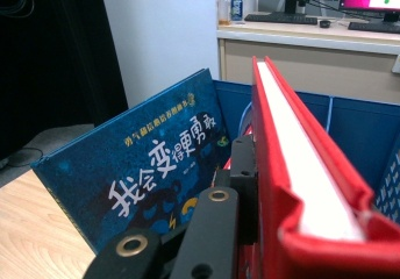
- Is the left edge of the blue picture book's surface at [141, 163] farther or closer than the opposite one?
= closer
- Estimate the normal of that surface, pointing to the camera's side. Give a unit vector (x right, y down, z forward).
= x=0.79, y=0.02, z=-0.61
